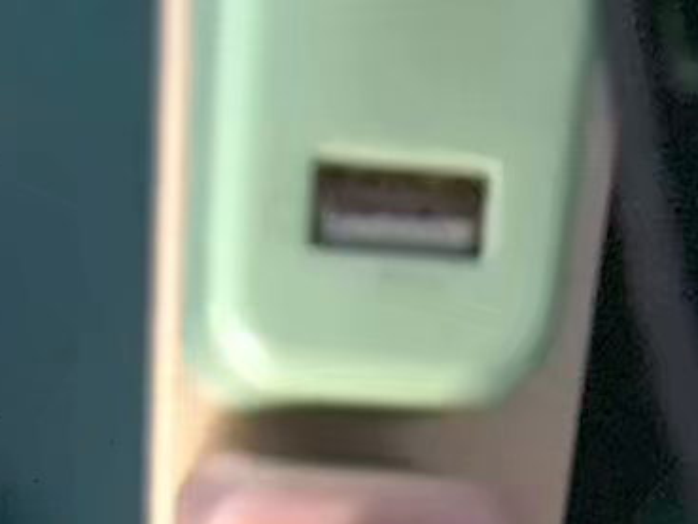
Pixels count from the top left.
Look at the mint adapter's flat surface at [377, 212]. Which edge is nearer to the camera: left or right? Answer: left
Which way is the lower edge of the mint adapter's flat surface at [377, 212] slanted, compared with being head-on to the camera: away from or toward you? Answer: toward
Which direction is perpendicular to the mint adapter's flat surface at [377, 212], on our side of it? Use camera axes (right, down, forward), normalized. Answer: [0.20, -0.13, -0.97]
